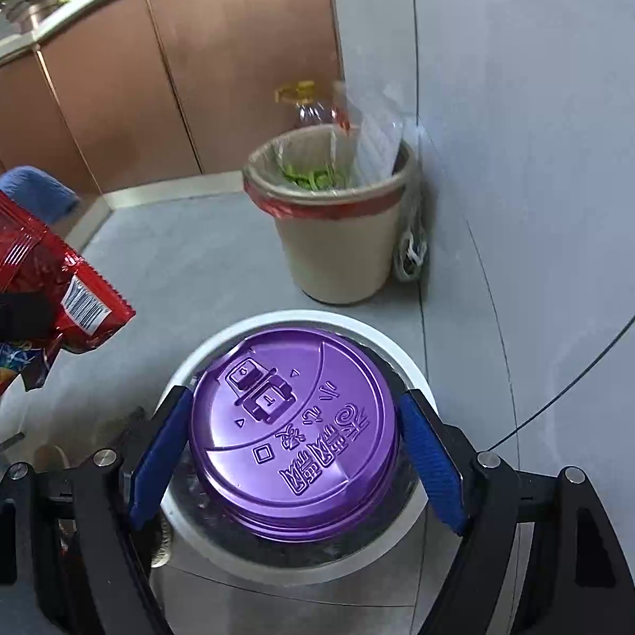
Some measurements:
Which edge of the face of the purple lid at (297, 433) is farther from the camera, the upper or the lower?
upper

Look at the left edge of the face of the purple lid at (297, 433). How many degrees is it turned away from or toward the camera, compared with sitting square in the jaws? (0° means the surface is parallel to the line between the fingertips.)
7° away

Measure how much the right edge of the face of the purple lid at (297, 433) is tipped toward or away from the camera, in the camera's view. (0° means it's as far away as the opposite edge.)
7° toward

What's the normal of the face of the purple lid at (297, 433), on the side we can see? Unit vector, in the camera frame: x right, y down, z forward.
[-0.06, -0.63, -0.78]

